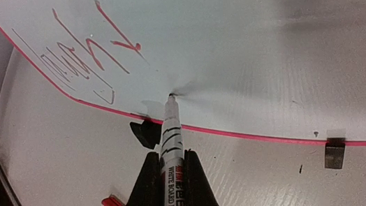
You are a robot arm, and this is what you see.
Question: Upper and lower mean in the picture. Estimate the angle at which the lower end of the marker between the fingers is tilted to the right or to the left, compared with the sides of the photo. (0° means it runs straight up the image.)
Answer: to the right by 1 degree

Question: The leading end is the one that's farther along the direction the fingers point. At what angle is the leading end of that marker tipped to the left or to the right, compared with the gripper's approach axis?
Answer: to the left by 1 degree

